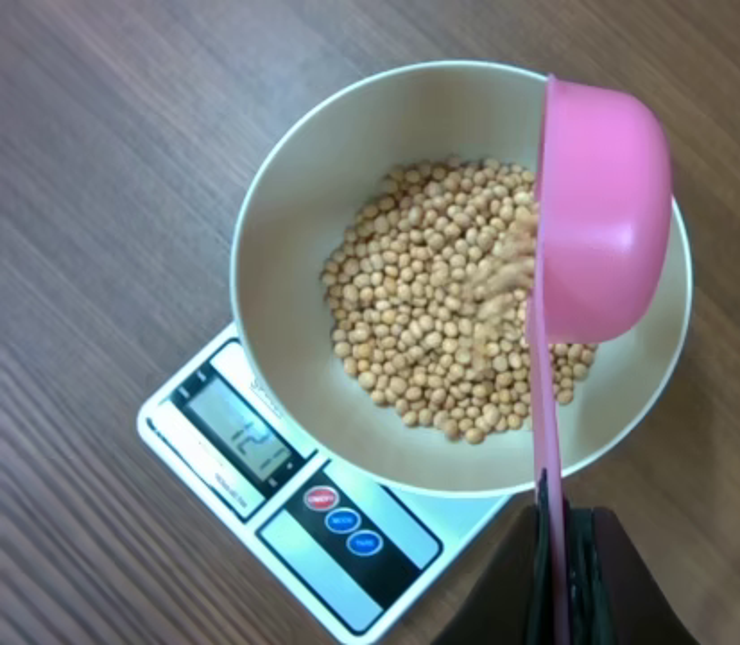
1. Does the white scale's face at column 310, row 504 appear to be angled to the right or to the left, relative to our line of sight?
To the left
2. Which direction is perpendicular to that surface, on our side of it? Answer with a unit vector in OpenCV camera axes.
(-0.26, -0.13, -0.96)
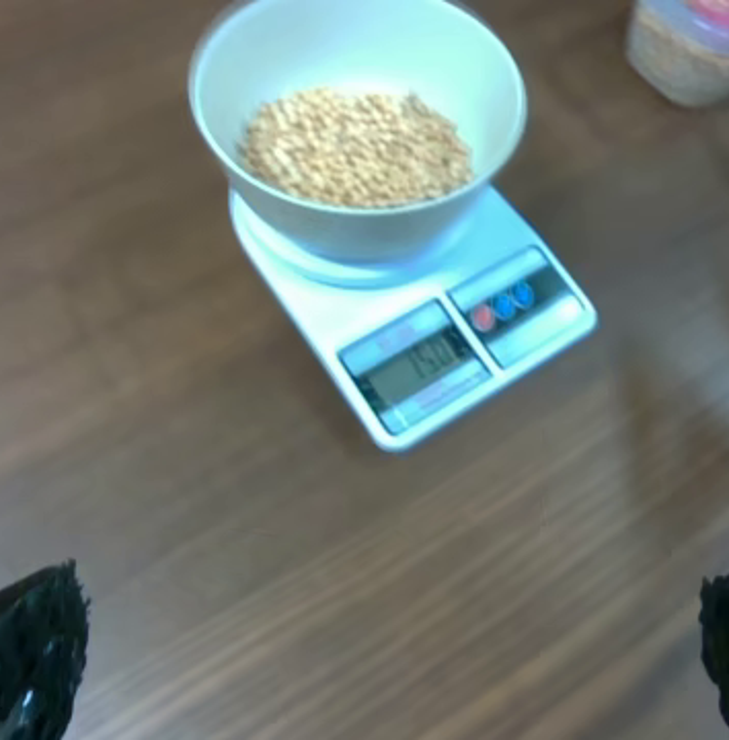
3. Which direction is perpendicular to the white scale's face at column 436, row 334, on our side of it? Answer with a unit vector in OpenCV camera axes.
(0.07, -0.36, -0.93)
